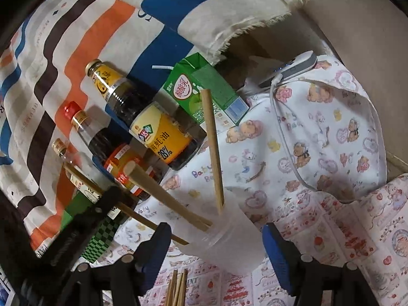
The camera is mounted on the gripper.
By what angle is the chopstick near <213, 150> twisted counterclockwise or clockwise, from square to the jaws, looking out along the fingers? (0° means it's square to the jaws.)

7° counterclockwise.

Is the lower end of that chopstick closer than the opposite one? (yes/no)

No.

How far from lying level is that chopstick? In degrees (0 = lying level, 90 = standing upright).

55°.

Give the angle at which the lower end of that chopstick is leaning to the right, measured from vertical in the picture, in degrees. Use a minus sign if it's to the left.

7

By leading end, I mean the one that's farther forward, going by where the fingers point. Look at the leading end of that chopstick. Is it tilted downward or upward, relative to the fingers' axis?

Downward.

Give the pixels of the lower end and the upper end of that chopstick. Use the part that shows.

<222, 213> and <205, 89>

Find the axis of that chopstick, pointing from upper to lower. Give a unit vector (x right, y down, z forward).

(0.15, 0.90, 0.40)

